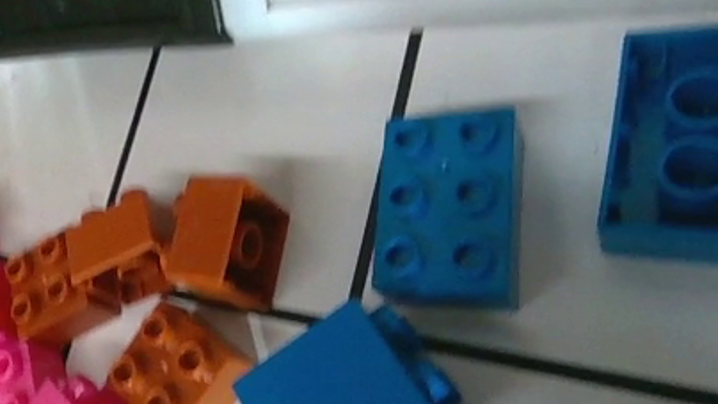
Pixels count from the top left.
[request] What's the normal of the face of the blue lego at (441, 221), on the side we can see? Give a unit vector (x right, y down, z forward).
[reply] [-0.27, -0.36, -0.89]
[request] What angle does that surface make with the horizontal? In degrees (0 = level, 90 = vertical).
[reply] 2°
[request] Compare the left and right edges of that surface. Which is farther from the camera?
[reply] Left
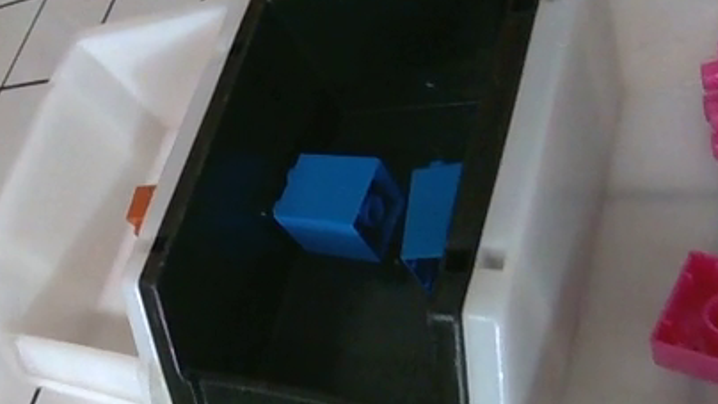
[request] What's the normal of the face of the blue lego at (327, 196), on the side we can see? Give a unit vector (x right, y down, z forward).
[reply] [-0.38, -0.52, -0.76]
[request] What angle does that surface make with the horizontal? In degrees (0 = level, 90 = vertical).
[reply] 2°
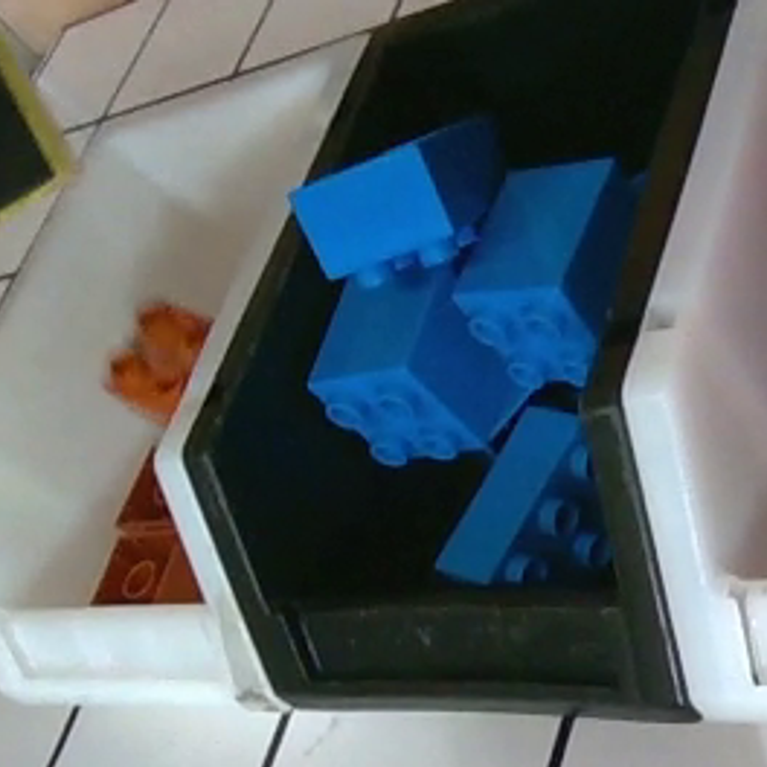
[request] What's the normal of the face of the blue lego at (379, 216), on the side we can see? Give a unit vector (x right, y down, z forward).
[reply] [-0.24, 0.32, -0.92]
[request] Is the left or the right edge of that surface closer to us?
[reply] Right
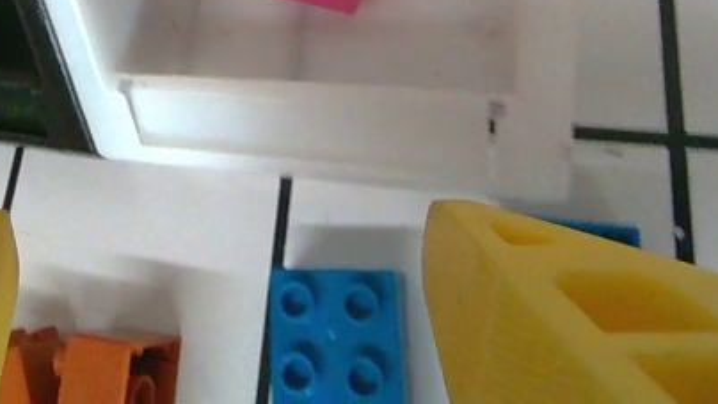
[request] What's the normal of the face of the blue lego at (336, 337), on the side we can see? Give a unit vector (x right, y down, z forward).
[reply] [-0.17, -0.12, -0.98]
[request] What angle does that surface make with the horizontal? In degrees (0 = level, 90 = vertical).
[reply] 3°
